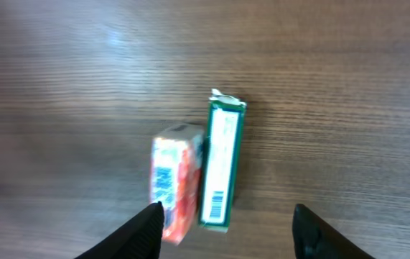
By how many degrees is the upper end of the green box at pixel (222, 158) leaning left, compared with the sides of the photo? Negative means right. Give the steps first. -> Ends: upper (229, 91); lower (213, 230)
Result: -6
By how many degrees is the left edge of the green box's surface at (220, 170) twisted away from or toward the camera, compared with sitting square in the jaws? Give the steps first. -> Normal (right, down, forward): (-0.17, 0.20, -0.96)
Line between the fingertips: (0.99, 0.01, -0.10)
Result: Away from the camera by 4 degrees
